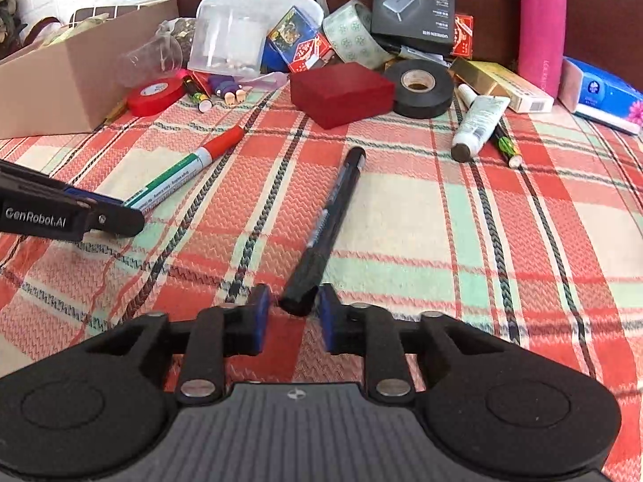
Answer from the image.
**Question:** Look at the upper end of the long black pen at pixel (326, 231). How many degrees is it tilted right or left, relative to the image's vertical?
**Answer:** Right by 23°.

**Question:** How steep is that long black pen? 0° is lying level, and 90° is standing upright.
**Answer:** 3°.

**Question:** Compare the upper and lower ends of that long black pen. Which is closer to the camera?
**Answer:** Lower.

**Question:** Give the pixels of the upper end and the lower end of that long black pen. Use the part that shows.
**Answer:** (361, 147) and (290, 314)

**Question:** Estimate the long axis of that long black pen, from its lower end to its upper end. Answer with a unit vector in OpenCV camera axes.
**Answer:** [0.29, -0.68, 0.68]

